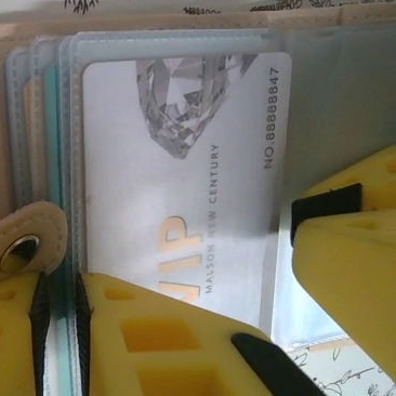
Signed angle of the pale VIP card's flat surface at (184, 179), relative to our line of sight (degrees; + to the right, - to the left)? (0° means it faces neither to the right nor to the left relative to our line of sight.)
38

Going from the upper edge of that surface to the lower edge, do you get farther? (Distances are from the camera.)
yes

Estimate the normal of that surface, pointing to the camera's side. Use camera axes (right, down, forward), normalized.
(0.61, 0.31, -0.73)

